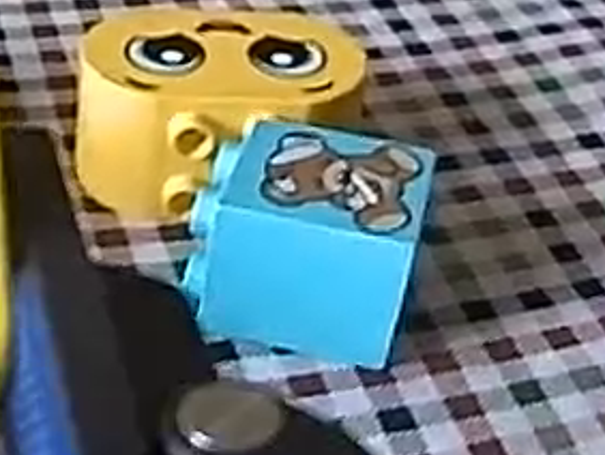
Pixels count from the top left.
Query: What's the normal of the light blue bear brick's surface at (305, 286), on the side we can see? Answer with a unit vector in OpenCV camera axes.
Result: (-0.15, 0.55, -0.82)
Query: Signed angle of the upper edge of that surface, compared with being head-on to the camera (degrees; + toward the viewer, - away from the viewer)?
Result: 36
